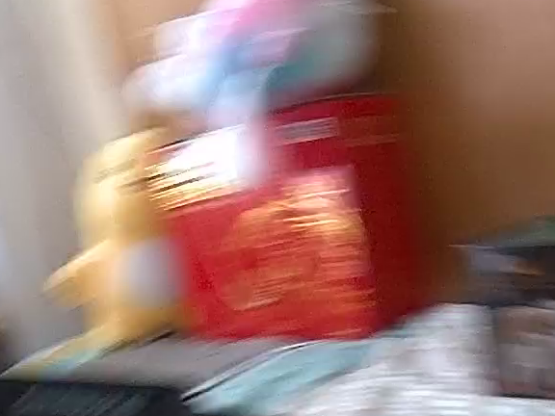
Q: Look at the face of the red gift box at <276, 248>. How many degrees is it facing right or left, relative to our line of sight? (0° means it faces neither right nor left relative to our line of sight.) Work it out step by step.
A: Normal (right, down, forward): (-0.64, 0.15, -0.76)
Result: 41 deg left
